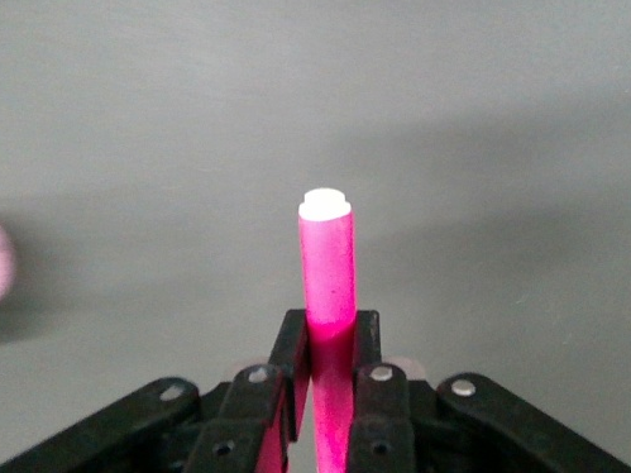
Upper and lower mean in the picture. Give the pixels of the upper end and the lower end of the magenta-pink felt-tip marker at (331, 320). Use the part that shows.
(325, 188) and (337, 472)
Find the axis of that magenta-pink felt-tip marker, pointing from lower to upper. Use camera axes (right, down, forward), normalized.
(-0.05, -0.93, -0.36)
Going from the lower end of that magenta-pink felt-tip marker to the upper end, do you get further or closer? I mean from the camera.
Closer
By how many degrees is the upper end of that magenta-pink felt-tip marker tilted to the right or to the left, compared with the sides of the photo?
2 degrees to the left
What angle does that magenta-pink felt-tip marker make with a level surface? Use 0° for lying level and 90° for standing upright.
2 degrees
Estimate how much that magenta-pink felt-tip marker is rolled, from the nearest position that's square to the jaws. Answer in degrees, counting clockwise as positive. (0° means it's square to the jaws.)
0
